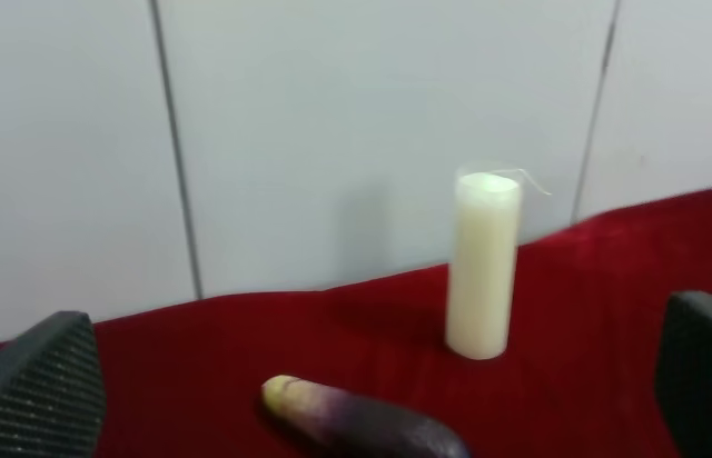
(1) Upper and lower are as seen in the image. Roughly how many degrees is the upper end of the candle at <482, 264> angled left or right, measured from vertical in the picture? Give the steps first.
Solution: Ends: upper <492, 173>; lower <472, 358>
Result: 6° right
